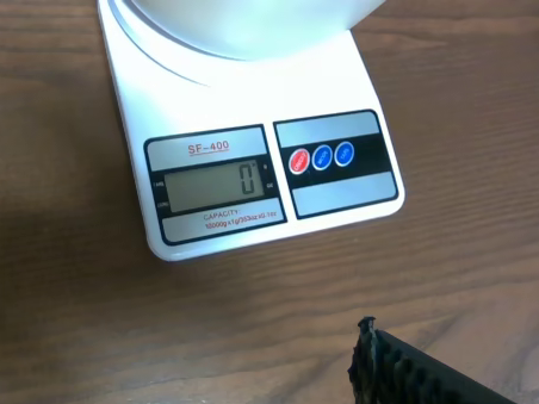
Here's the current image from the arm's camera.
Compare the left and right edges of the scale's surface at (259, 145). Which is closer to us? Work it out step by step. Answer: Normal (right, down, forward): x=0.41, y=-0.22, z=-0.88
Result: the left edge
